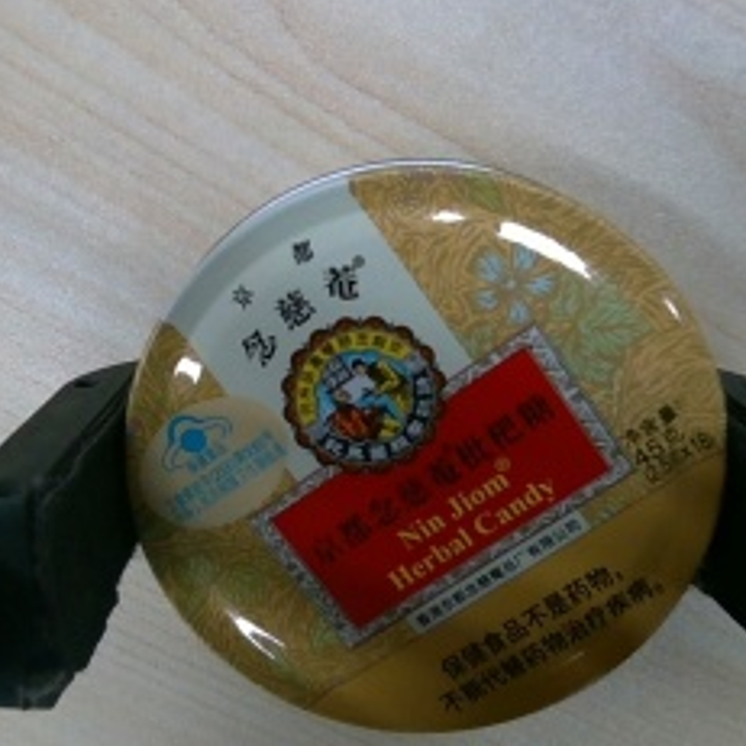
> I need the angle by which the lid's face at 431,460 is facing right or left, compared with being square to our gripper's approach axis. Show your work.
Normal (right, down, forward): (0.01, 0.22, -0.98)
Fingers: (-0.04, -0.33, 0.94)
Result: Left by 2 degrees.
